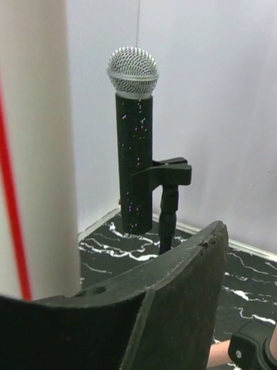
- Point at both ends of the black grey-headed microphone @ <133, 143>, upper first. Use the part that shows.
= <133, 47> and <135, 234>
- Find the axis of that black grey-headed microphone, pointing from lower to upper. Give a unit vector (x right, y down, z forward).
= [0.00, -0.89, -0.46]
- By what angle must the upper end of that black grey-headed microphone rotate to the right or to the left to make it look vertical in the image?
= turn it right by 1 degree
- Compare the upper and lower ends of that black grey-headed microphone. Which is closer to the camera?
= upper
